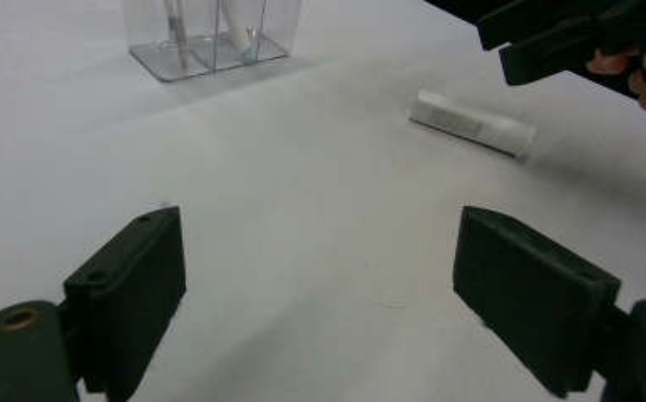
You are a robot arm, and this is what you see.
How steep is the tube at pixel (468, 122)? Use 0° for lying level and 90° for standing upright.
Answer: 2°.
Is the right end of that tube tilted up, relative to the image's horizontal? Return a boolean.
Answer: False
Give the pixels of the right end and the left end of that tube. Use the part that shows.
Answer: (529, 144) and (412, 103)
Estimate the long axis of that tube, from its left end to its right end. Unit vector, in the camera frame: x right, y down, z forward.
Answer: x=0.92, y=0.38, z=-0.08
